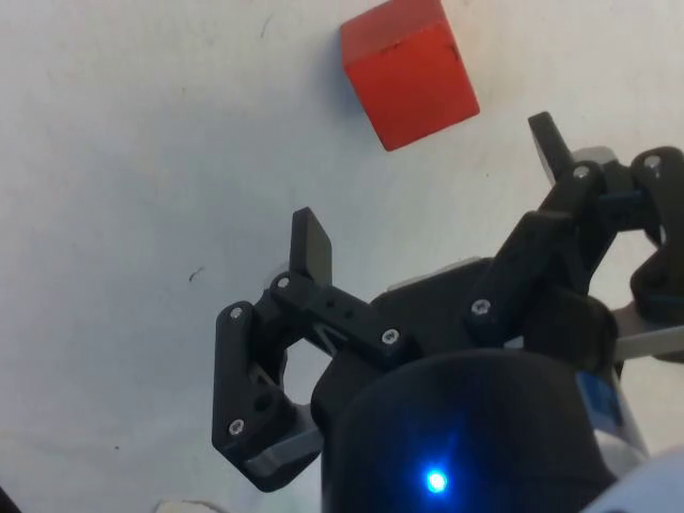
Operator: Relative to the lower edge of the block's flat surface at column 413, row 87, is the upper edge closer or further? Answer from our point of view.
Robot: closer
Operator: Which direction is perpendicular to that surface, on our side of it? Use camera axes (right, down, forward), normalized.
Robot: (0.02, 0.65, -0.76)
